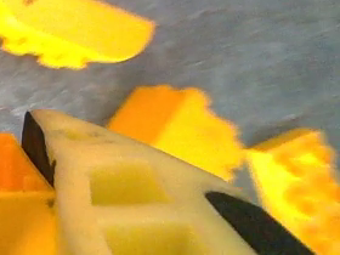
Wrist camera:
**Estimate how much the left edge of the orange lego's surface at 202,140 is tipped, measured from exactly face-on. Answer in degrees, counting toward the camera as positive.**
42

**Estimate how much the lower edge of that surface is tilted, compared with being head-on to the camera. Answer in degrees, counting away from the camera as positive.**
7

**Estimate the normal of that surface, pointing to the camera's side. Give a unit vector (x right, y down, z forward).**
[0.63, 0.08, -0.78]

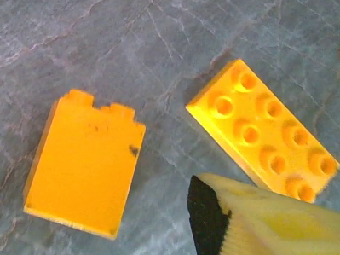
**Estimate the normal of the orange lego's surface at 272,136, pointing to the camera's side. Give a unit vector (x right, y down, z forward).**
[0.41, 0.00, -0.91]

